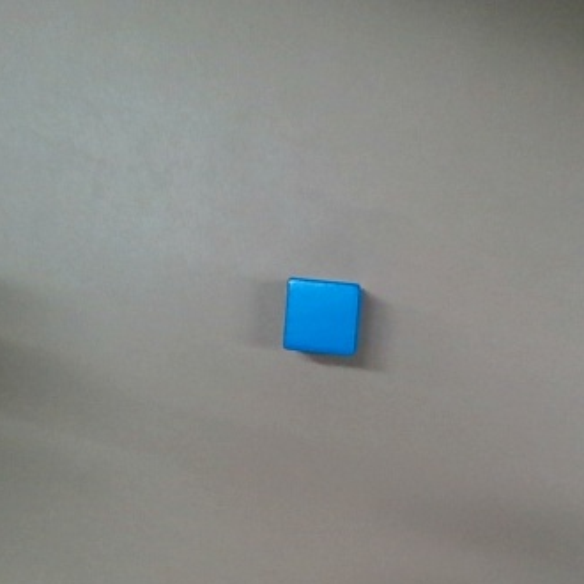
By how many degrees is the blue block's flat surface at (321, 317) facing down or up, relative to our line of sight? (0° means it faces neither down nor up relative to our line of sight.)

2 deg up

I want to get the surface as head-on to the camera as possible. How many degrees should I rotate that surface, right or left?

turn it 5 deg right

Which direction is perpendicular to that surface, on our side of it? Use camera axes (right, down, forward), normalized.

[-0.13, -0.06, -0.99]

